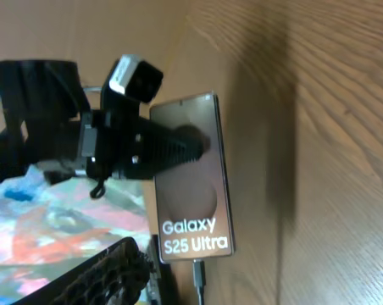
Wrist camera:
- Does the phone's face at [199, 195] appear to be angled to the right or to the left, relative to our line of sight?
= To the left
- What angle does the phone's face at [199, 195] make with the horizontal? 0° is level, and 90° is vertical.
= 34°
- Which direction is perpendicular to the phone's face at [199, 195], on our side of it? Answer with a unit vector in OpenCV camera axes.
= (-0.55, -0.06, -0.83)
